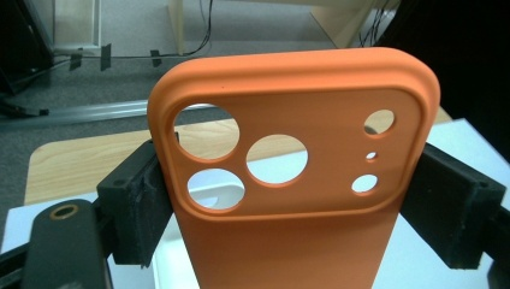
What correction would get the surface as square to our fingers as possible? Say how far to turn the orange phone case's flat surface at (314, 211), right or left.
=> turn it 1 deg left
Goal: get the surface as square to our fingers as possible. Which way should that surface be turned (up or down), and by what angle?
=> turn it 11 deg up
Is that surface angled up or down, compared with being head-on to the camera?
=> down
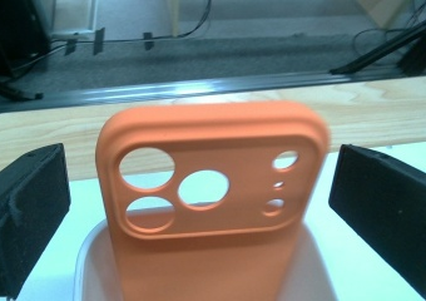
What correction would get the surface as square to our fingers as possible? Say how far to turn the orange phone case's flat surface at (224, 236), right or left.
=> turn it 3 deg left
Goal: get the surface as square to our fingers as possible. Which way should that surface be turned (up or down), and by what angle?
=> turn it 17 deg up
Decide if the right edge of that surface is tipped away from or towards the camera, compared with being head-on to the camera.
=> away
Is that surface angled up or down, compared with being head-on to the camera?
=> down
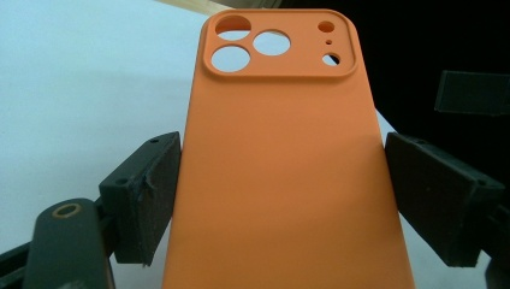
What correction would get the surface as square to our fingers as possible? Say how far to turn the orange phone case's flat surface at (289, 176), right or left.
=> turn it 2 deg right
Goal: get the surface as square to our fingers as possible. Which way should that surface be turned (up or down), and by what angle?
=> turn it 43 deg down
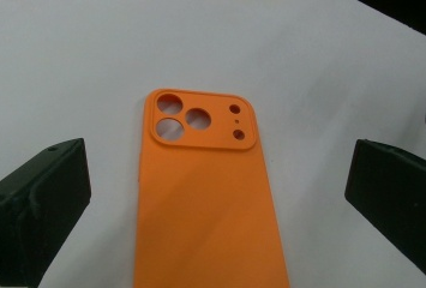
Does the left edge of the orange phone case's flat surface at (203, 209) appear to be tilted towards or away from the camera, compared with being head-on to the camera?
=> towards
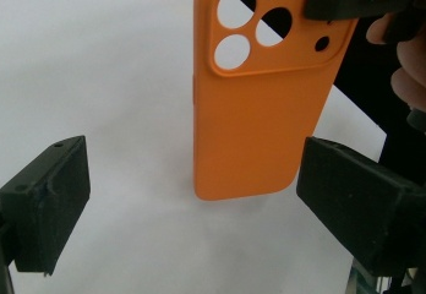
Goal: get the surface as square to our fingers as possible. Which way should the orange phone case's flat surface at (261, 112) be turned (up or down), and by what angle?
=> turn it 25 deg up
